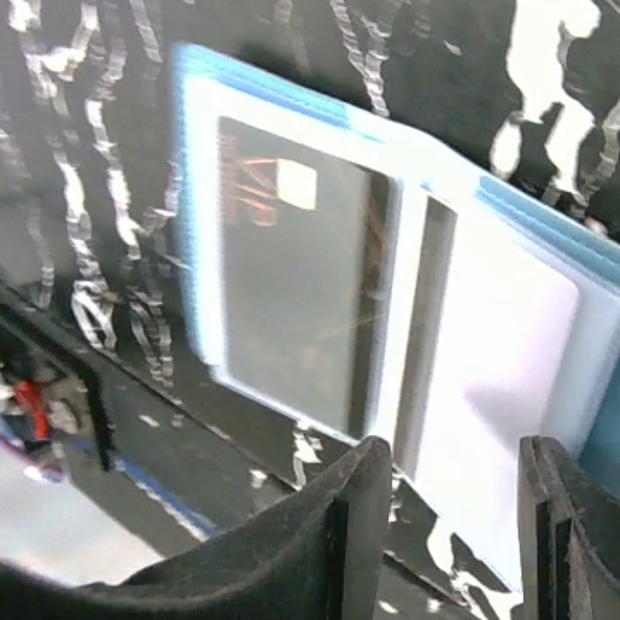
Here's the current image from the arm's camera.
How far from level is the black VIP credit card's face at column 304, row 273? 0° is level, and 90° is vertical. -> 5°
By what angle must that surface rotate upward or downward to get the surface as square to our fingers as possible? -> turn it 18° down
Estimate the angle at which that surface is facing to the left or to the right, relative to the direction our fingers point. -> 31° left
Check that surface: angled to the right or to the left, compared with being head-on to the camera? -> left
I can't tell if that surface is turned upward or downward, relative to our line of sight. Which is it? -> down
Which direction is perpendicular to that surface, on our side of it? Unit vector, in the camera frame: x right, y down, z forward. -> x=-0.65, y=0.40, z=-0.64
